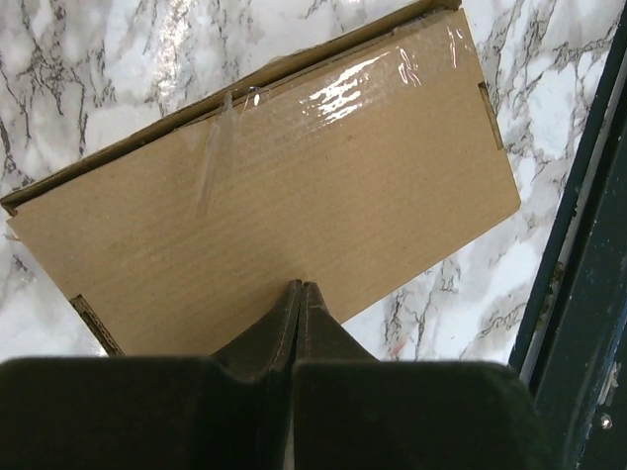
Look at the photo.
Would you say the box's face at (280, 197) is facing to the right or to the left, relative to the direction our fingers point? To the right.
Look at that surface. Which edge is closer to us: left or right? The left edge.
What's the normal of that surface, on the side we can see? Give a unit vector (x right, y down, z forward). (0.27, 0.15, -0.95)
